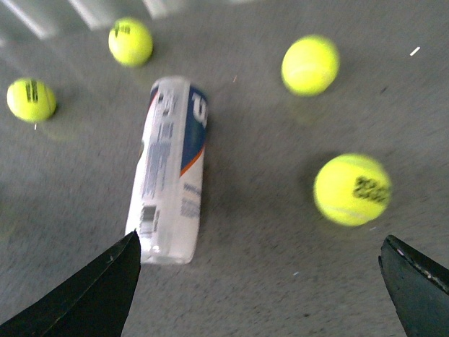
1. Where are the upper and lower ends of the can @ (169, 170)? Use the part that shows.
(179, 76) and (160, 263)
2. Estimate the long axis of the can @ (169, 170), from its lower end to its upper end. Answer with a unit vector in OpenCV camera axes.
[0.03, -0.92, 0.39]
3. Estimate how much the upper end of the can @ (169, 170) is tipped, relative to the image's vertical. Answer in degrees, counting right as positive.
6
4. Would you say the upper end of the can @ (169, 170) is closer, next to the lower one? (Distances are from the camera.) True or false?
false
